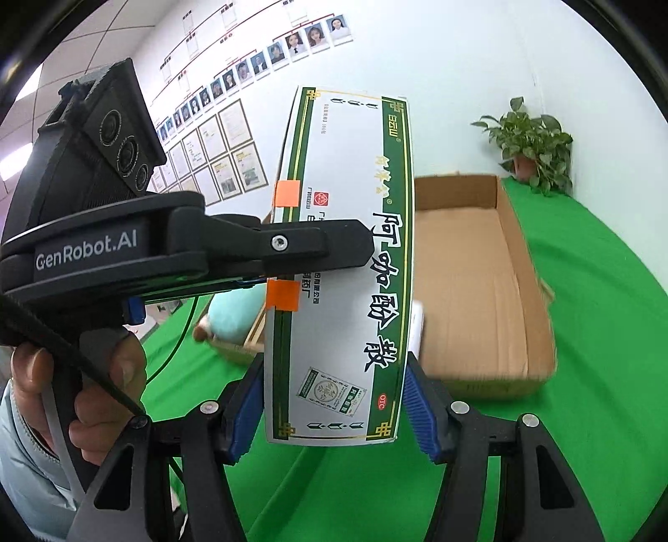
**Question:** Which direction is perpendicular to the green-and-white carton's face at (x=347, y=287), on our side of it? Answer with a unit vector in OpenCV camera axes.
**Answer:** x=0.11, y=-0.07, z=-0.99

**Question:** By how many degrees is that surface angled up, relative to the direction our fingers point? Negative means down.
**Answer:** 15

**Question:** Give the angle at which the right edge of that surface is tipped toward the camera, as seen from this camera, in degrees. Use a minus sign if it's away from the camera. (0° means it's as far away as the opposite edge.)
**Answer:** -10

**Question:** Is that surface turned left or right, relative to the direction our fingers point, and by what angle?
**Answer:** 7° right

